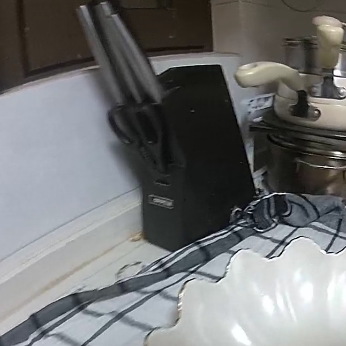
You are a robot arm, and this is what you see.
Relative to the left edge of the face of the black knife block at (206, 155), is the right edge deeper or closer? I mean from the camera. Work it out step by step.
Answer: Normal (right, down, forward): (0.67, 0.17, -0.72)
Result: deeper
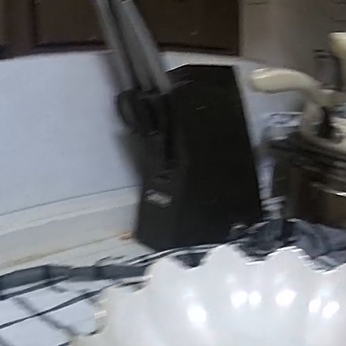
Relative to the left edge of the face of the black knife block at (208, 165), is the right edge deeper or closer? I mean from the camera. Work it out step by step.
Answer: Normal (right, down, forward): (0.57, 0.21, -0.80)
Result: deeper
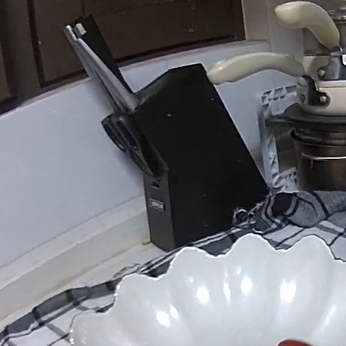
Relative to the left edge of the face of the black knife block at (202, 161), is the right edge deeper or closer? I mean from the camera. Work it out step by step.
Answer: Normal (right, down, forward): (0.42, 0.14, -0.90)
Result: deeper
